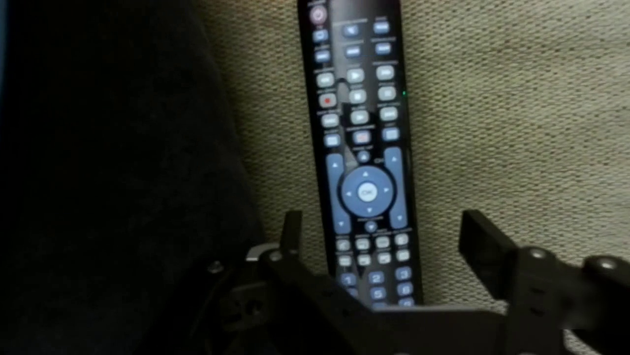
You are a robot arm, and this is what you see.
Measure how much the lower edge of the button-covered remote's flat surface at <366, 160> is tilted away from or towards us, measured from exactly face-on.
3° away from us
